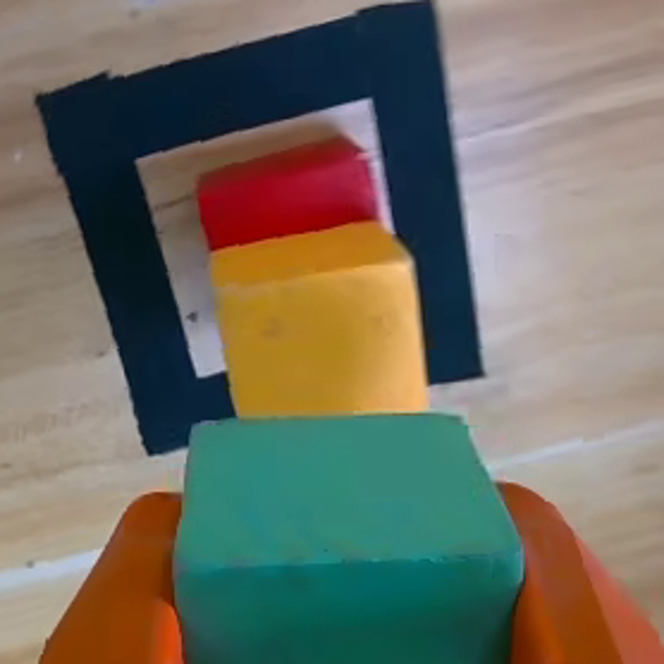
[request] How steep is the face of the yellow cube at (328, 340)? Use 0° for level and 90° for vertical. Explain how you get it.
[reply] Normal (right, down, forward): (0.14, 0.31, -0.94)
Up: (0.11, 0.29, -0.95)
Result: 2 degrees
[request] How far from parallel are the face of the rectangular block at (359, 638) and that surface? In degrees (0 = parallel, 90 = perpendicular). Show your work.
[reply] Normal (right, down, forward): (0.08, 0.28, -0.96)
Other normal: (0.14, 0.31, -0.94)
Result: 4 degrees
